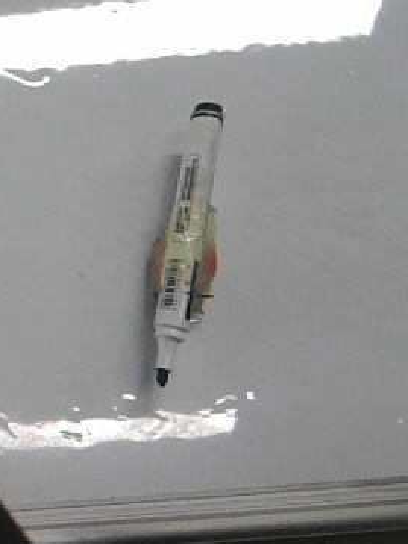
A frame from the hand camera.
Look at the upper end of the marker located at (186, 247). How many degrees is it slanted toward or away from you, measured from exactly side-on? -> 20 degrees away
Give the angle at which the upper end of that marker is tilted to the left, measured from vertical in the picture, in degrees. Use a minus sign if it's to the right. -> -9
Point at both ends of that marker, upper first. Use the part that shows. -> (210, 102) and (163, 386)
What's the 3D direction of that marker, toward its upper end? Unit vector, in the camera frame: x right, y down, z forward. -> x=0.14, y=-0.94, z=0.30
